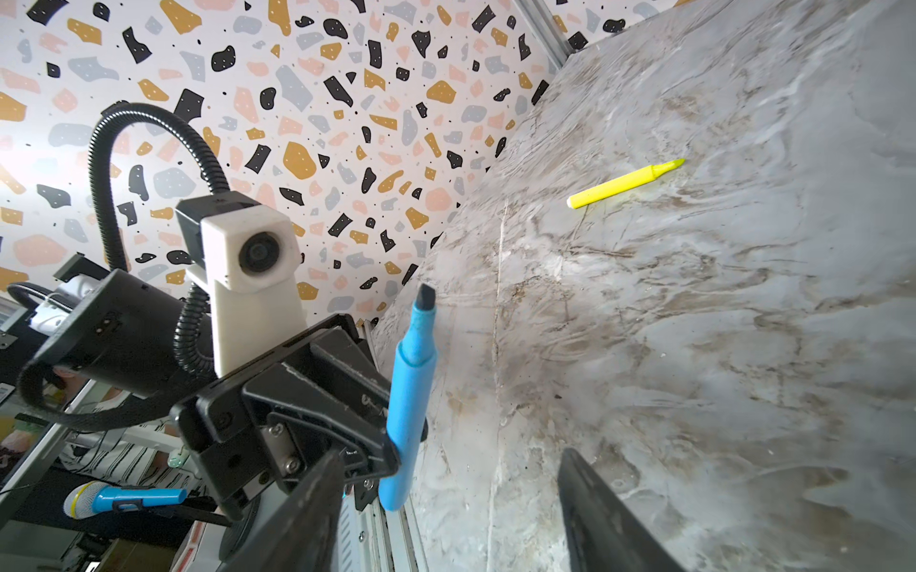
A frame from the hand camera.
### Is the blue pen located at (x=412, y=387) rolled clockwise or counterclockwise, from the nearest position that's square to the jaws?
Clockwise.

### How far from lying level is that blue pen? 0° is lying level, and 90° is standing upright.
35 degrees.

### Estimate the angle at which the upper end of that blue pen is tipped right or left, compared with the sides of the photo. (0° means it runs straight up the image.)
Right by 7 degrees.

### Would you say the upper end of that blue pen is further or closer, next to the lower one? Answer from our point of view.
Closer.

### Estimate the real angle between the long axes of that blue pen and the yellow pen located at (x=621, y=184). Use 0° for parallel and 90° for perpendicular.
54 degrees.

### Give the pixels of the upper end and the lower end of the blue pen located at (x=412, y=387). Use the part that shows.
(x=424, y=284) and (x=397, y=511)

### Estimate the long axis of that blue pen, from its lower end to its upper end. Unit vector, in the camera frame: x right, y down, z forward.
[0.16, -0.86, -0.48]

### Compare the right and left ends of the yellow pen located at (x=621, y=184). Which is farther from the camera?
Left.

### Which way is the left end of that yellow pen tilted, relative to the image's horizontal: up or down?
Down.

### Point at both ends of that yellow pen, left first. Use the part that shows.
(x=567, y=204) and (x=684, y=160)

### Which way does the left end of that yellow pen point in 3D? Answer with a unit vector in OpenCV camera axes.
[-0.64, 0.14, 0.75]

